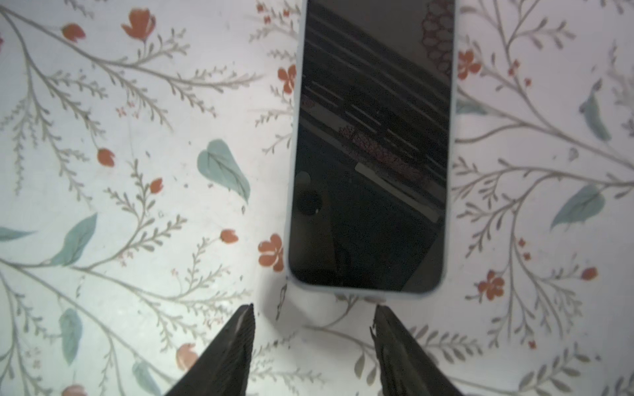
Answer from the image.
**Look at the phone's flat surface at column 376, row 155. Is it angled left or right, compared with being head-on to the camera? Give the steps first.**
Normal (right, down, forward): [0.07, 0.00, -1.00]
Result: right

